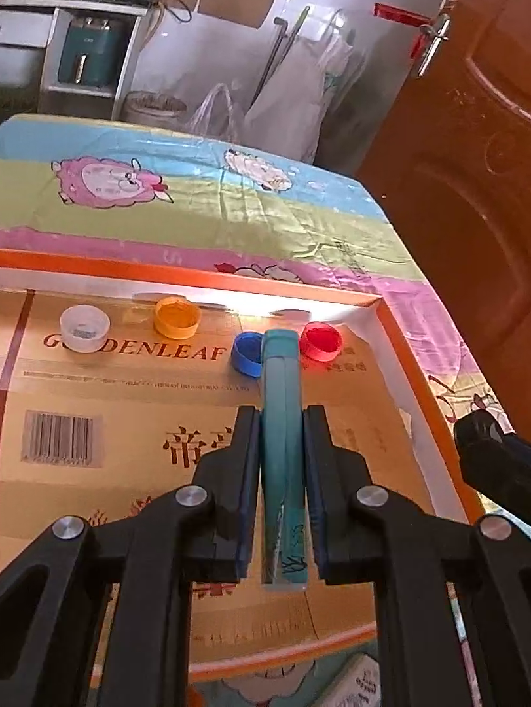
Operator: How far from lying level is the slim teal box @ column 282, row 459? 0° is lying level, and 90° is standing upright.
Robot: 10 deg
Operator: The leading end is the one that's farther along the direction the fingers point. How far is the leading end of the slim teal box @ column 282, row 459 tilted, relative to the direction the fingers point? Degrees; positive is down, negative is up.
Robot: -37
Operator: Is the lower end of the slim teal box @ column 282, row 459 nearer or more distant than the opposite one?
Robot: nearer
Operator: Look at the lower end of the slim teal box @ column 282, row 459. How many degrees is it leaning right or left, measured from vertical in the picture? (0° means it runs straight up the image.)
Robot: 2 deg right
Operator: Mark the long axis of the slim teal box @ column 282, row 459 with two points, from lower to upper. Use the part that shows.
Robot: column 288, row 587 and column 277, row 329
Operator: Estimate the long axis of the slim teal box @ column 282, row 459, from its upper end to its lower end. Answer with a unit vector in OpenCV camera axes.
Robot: x=0.01, y=0.85, z=-0.53
